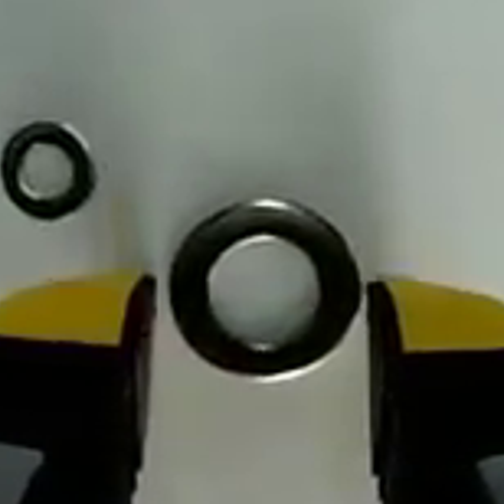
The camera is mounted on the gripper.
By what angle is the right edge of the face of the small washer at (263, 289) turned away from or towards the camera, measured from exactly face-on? 1 deg away
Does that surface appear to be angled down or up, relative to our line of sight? Down
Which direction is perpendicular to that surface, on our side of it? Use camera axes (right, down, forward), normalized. (0.00, 0.14, -0.99)
